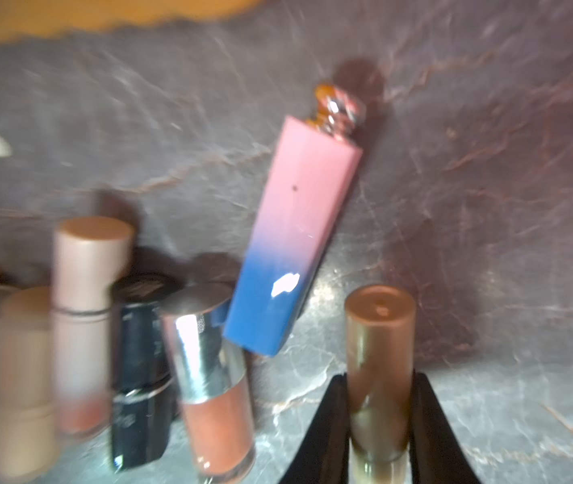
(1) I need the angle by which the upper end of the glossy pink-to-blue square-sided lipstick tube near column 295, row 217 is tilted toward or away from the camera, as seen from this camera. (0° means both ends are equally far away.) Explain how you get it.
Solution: Ends: upper column 339, row 88; lower column 250, row 351
Axis, lower to upper (right, down, forward): (0.29, -0.87, -0.40)
Result: Toward by 22°
